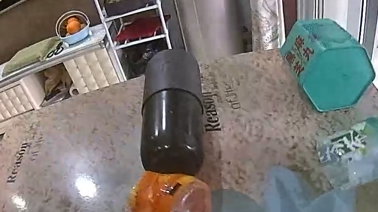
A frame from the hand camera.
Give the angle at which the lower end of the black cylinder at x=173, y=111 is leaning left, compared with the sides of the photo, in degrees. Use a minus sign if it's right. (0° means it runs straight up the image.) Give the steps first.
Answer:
Ends: lower x=173, y=174; upper x=175, y=49
Result: 1
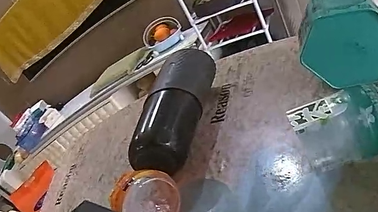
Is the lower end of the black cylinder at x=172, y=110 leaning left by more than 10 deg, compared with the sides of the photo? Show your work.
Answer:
Ends: lower x=153, y=173; upper x=196, y=49
Result: Yes.
